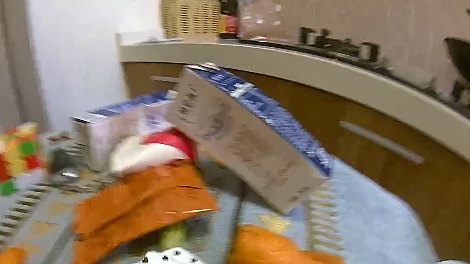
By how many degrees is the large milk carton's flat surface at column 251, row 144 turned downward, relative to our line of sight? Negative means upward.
23
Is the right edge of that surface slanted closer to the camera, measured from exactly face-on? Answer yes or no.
yes
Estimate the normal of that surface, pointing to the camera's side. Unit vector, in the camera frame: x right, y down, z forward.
[-0.42, 0.33, -0.84]
